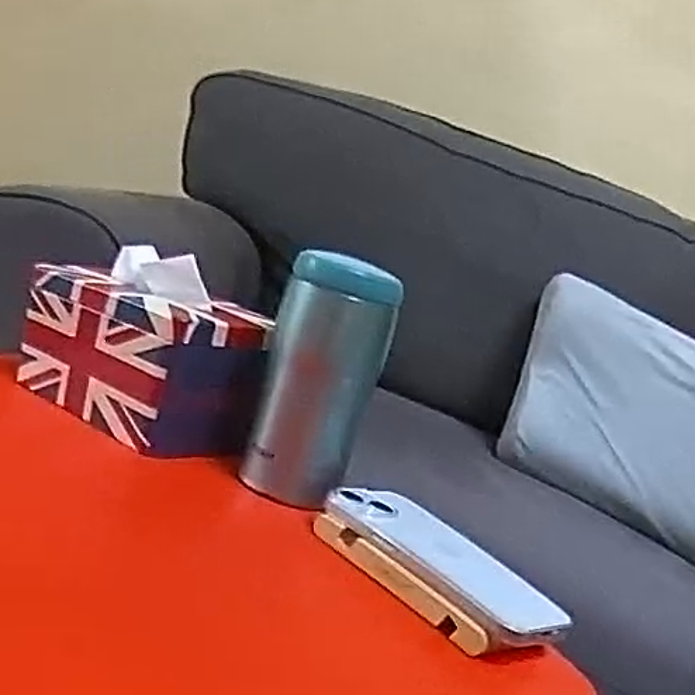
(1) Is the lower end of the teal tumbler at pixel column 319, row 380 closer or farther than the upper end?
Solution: Farther.
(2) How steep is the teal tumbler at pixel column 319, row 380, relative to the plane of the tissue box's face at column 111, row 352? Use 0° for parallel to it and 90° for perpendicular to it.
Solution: 0°.
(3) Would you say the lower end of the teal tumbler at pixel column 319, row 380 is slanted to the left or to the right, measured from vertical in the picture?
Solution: Left.
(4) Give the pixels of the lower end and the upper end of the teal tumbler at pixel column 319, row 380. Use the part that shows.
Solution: column 284, row 505 and column 351, row 257
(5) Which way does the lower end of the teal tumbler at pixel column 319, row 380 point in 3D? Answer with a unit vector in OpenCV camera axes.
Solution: (-0.28, 0.95, 0.13)
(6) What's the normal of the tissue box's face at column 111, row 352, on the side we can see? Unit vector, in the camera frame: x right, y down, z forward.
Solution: (-0.61, -0.08, -0.79)
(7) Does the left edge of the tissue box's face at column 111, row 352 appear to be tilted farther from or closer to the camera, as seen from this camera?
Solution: Farther.
